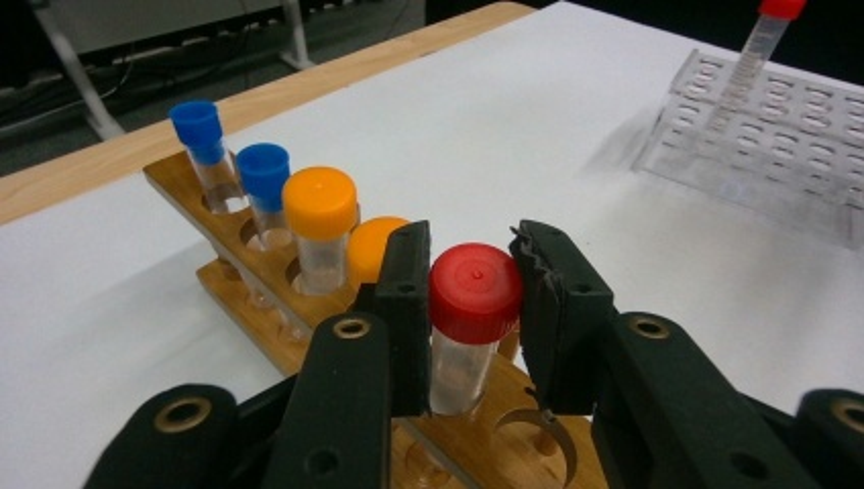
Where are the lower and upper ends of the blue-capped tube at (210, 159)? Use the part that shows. (231, 212) and (188, 102)
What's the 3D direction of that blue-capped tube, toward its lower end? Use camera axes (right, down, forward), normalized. [-0.05, 0.66, 0.75]
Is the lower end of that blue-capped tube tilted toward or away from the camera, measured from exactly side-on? away from the camera
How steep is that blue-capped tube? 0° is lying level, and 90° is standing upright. 87°
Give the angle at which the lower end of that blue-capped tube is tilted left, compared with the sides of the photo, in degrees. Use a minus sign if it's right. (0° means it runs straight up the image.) -22
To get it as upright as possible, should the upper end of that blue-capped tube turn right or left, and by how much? 0°
